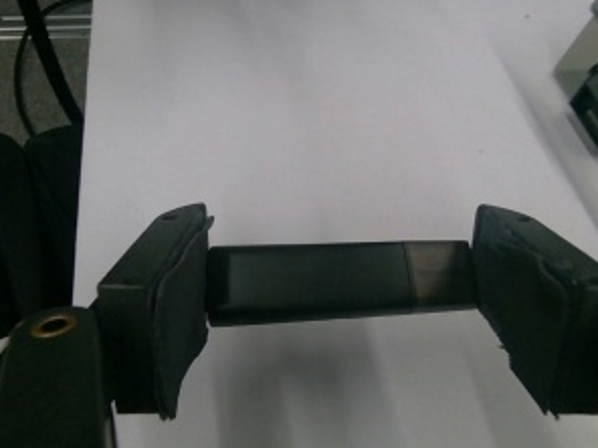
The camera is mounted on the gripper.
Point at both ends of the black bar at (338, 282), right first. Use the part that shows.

(474, 274) and (207, 289)

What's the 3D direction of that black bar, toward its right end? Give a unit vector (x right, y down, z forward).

x=1.00, y=-0.05, z=0.04

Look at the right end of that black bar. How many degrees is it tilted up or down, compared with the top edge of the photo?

3° up

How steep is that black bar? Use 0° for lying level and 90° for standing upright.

5°

